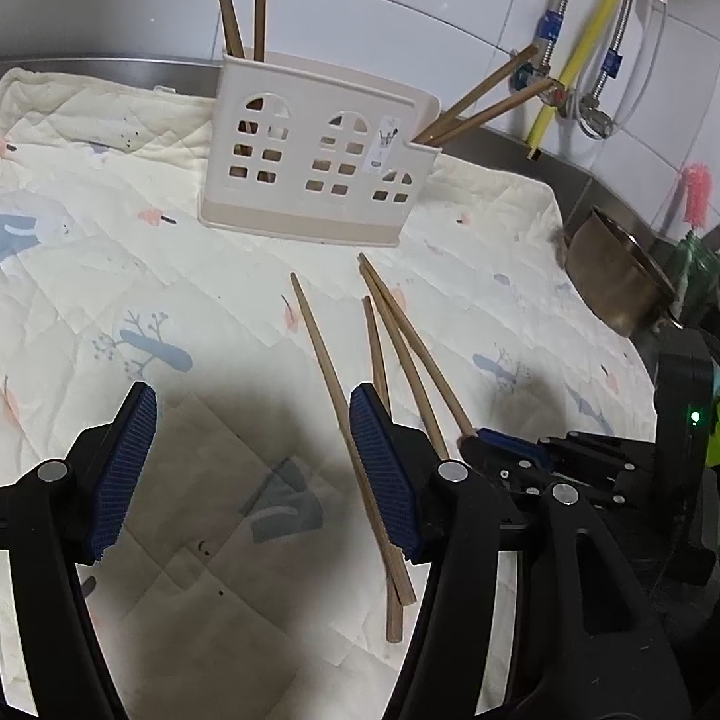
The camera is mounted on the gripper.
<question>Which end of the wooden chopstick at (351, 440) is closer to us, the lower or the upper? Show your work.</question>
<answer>Ends: upper (292, 272); lower (402, 607)
Axis, lower to upper (right, down, forward): (-0.33, -0.80, 0.50)
Result: the lower end</answer>
